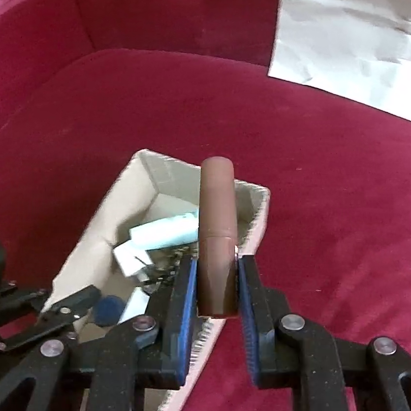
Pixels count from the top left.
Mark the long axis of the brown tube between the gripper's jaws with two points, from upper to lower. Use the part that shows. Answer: (219, 156) and (216, 318)
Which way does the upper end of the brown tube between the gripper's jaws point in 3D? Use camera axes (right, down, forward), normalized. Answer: (0.04, -0.88, 0.47)
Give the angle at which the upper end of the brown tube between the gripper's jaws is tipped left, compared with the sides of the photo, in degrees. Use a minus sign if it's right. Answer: -1
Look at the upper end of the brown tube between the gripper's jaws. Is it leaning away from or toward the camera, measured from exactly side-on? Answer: away from the camera
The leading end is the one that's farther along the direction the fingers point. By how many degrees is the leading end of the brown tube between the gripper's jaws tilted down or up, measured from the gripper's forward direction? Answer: 43° up
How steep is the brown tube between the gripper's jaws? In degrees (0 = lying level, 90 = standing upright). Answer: 0°
